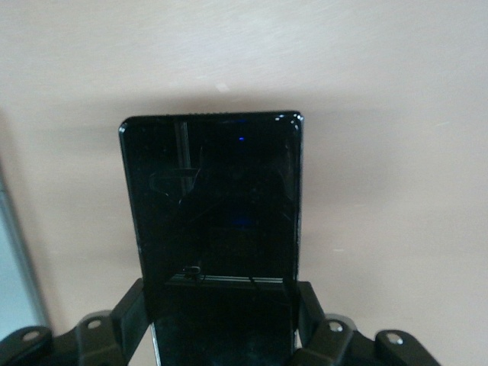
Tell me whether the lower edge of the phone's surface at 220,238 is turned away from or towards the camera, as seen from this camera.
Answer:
away
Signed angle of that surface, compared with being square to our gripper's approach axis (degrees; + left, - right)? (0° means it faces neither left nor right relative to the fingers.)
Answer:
4
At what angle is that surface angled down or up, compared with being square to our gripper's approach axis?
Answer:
11° down
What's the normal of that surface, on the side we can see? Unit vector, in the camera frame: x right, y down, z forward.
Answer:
(-0.07, 0.31, -0.95)
